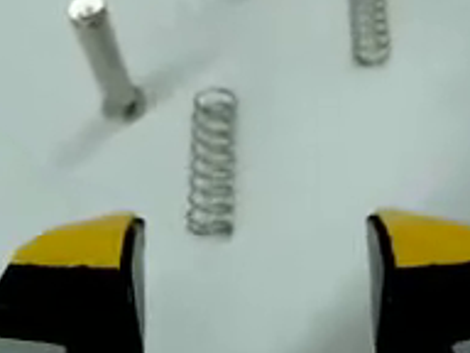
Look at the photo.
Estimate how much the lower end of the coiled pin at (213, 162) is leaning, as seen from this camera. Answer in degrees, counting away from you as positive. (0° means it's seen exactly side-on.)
-24

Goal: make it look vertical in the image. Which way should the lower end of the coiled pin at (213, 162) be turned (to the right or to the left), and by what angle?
Turn it 2° to the right.

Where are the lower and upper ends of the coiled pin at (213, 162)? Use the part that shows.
(210, 235) and (216, 88)

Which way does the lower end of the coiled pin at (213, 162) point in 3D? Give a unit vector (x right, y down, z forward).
(-0.02, 0.93, -0.37)

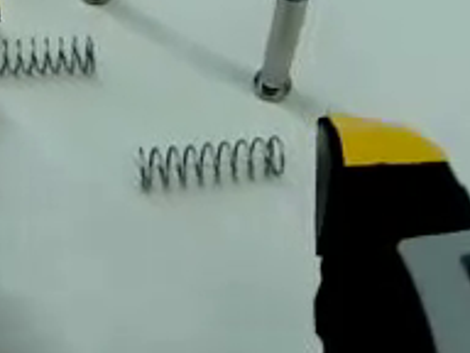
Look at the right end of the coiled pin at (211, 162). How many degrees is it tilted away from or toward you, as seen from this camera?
10° away from me.

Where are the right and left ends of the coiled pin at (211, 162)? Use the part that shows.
(283, 153) and (138, 168)

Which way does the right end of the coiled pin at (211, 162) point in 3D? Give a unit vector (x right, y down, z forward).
(0.97, -0.10, 0.21)

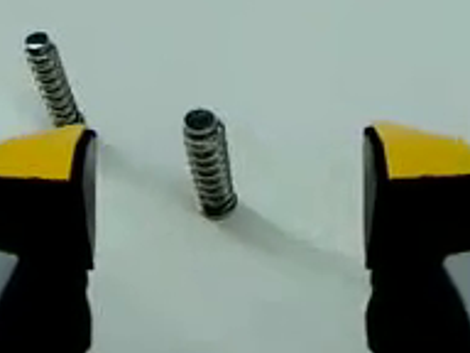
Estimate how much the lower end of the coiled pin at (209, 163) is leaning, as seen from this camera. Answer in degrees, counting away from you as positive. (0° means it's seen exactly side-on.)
52

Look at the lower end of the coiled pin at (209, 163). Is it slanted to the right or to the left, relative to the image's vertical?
To the right.

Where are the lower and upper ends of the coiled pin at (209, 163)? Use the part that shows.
(220, 217) and (198, 110)

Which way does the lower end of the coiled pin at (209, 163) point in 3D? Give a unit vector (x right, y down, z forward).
(0.09, 0.59, 0.80)

